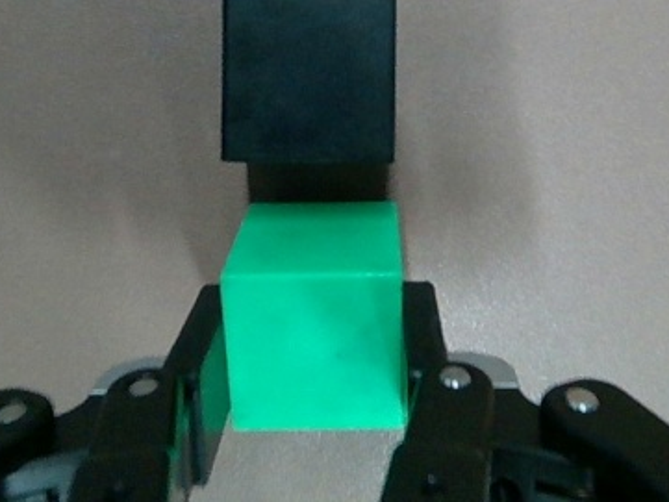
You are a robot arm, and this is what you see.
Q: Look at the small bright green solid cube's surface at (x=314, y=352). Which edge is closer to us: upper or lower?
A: Upper
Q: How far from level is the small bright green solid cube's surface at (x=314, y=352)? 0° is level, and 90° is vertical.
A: 6°
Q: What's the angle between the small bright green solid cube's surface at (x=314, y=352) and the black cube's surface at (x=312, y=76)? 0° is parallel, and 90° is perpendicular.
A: 4°
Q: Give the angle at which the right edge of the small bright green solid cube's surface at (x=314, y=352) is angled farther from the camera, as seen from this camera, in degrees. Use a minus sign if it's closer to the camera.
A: -5
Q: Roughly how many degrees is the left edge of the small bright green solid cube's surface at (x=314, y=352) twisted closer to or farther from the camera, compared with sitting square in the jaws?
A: Farther by 1°
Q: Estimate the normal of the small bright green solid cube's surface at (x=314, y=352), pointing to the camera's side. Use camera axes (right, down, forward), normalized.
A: x=-0.05, y=0.34, z=-0.94
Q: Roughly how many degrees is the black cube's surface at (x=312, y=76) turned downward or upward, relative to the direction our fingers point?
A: Up by 6°
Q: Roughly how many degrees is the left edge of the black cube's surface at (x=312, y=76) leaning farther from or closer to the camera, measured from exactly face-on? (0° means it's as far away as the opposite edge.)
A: Farther by 4°
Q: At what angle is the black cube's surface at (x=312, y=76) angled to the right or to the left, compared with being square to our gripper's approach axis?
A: Left by 1°
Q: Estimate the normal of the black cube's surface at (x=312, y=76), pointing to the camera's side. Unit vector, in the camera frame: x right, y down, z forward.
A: x=-0.04, y=0.27, z=-0.96
